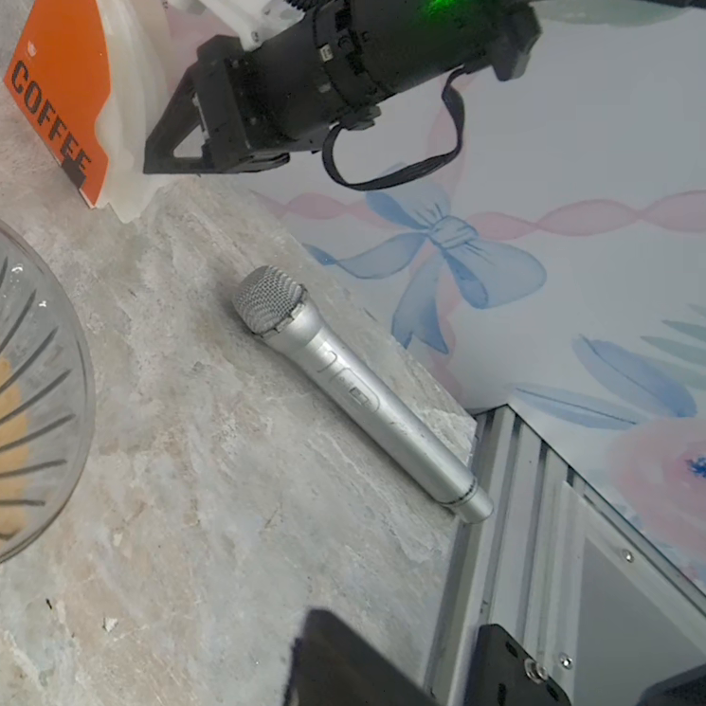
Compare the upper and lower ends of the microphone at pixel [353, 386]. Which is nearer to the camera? The upper end
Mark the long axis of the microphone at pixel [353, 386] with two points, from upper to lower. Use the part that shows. [246, 276] and [484, 520]
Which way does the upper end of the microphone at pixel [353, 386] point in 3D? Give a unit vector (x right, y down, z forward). (-0.60, -0.66, -0.44)
